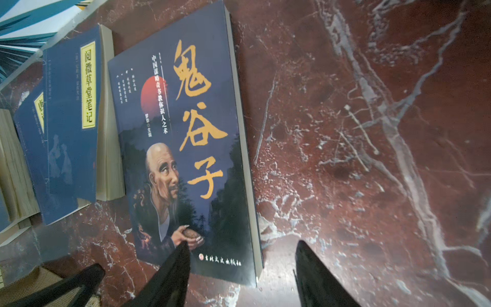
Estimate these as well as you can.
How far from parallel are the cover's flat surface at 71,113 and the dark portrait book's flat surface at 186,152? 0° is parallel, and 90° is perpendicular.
5°
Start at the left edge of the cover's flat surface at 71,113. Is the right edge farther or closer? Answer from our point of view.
closer
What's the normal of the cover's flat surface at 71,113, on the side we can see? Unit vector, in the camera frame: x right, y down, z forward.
x=-0.34, y=0.02, z=-0.94
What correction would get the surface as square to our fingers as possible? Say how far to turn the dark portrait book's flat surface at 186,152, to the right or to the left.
turn it 25° right
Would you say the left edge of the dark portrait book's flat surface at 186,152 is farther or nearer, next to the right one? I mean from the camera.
farther
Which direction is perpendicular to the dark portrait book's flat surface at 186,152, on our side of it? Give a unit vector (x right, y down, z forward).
x=-0.38, y=0.09, z=-0.92
